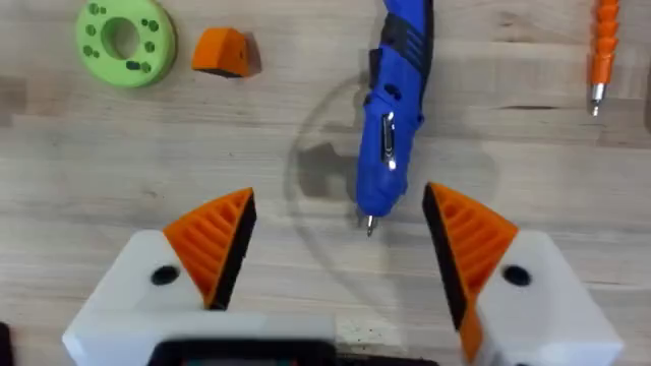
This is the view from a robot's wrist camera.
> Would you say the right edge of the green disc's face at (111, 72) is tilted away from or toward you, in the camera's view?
toward
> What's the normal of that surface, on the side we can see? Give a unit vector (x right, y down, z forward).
x=-0.08, y=0.20, z=-0.98
